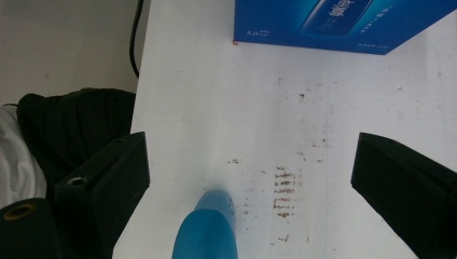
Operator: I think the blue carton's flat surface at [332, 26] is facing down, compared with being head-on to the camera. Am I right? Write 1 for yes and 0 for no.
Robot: 1
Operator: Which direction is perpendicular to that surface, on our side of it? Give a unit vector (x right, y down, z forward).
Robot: [-0.10, 0.99, -0.13]
